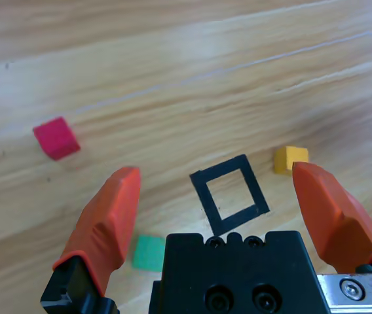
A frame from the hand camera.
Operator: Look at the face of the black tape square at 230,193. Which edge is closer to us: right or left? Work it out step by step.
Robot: Normal (right, down, forward): [0.16, -0.25, -0.96]
Result: Left.
